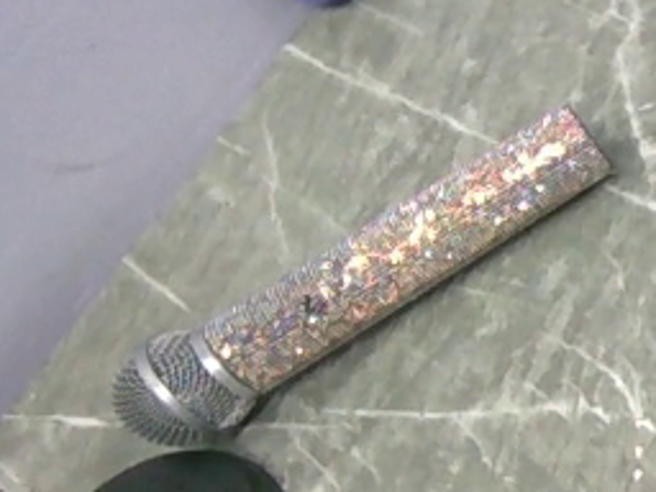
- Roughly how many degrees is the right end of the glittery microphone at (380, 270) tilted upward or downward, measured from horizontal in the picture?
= up by 33°
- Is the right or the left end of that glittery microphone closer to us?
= right
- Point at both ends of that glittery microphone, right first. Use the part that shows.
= (589, 133) and (134, 431)
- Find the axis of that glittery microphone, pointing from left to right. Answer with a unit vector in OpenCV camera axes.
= x=0.78, y=-0.60, z=-0.17
